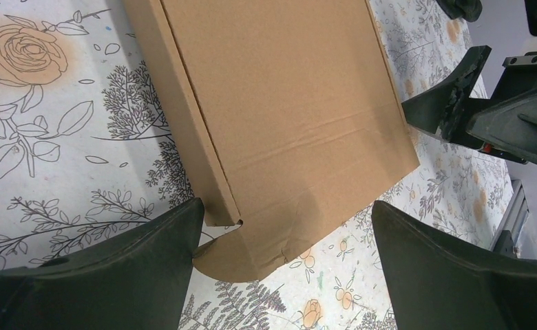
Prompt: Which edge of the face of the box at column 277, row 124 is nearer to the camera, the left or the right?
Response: left

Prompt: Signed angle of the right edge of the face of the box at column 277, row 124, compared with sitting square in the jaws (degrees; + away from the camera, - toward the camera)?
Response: 41

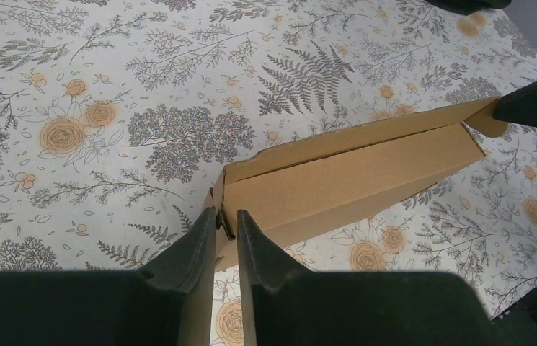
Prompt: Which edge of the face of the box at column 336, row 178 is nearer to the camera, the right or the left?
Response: left

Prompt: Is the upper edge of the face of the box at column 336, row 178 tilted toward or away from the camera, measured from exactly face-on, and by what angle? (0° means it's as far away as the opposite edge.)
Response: 21 deg away

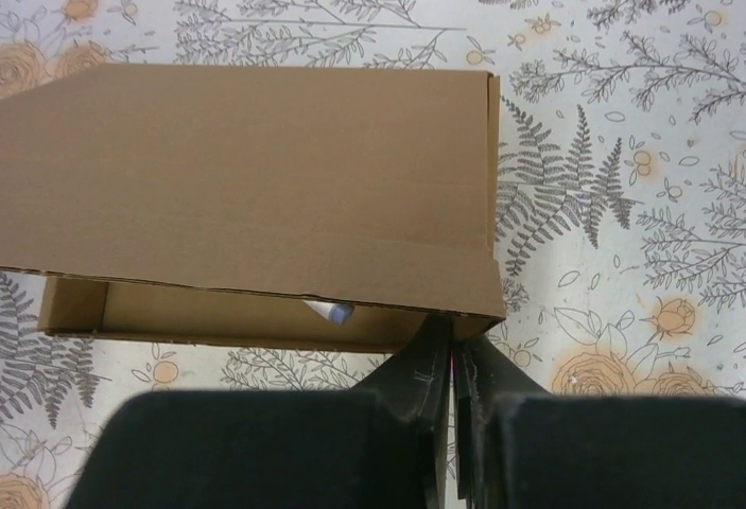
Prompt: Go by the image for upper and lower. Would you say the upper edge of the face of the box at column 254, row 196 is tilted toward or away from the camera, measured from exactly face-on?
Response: away

